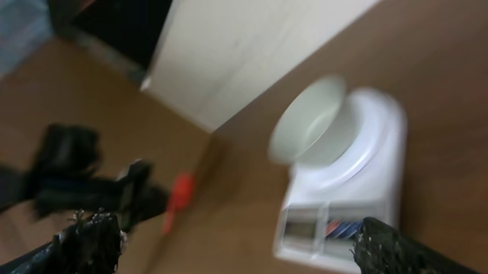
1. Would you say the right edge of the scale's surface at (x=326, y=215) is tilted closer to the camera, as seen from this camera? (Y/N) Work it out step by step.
Normal (right, down, forward): x=-0.83, y=-0.44, z=-0.36
Result: Y
